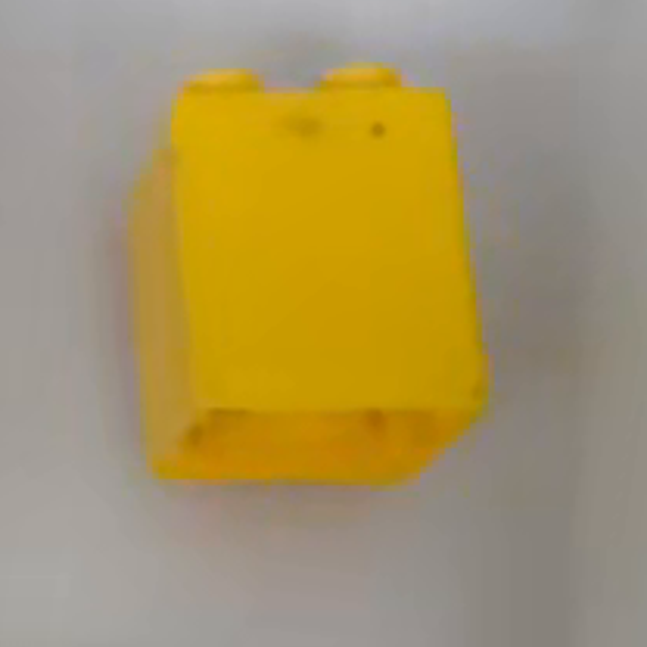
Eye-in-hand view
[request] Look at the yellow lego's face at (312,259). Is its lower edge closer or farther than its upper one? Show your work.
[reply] Normal (right, down, forward): [0.23, -0.34, -0.91]
Result: Closer.
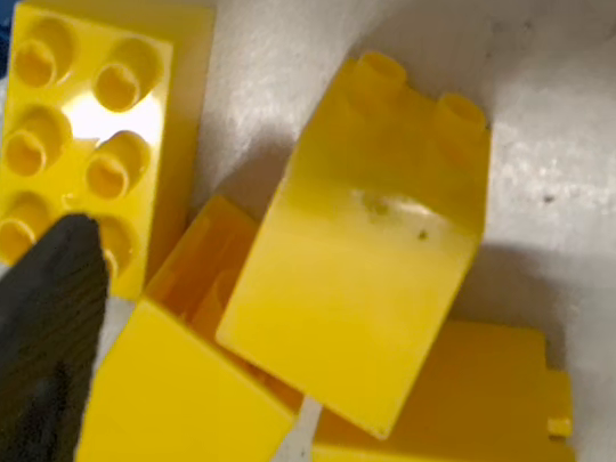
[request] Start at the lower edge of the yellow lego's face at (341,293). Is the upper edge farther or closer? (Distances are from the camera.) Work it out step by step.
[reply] Normal (right, down, forward): [-0.23, 0.49, -0.84]
Result: Closer.
